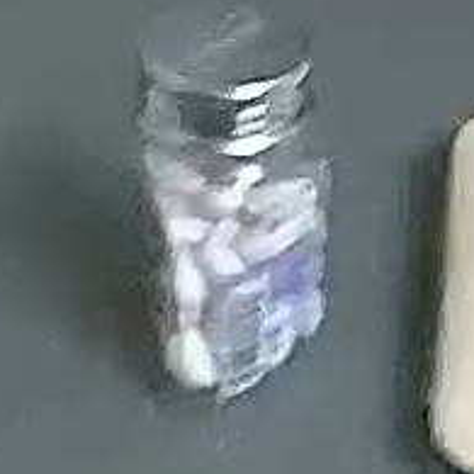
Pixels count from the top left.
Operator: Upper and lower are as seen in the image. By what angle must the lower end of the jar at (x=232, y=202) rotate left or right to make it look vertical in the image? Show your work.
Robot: Ends: lower (x=250, y=396); upper (x=214, y=9)
Result: turn it 5 degrees left
